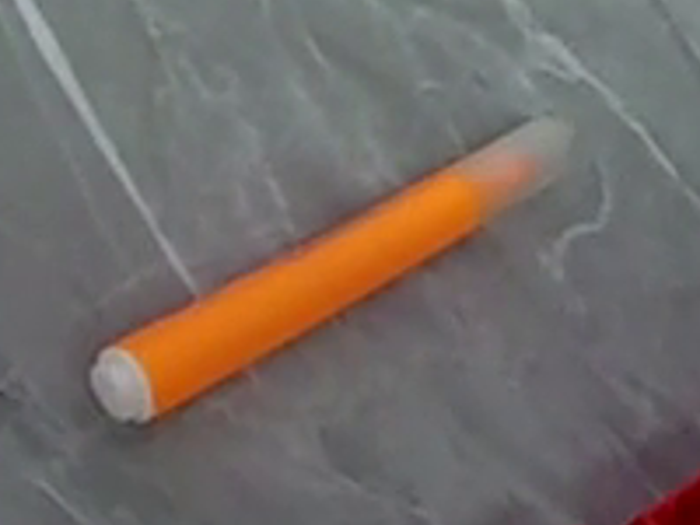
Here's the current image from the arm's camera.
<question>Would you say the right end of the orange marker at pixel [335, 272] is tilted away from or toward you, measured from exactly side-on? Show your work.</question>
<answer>Ends: right [573, 136]; left [99, 403]
Axis, left to right (right, down, forward): (0.71, -0.40, 0.58)
Result: Away</answer>
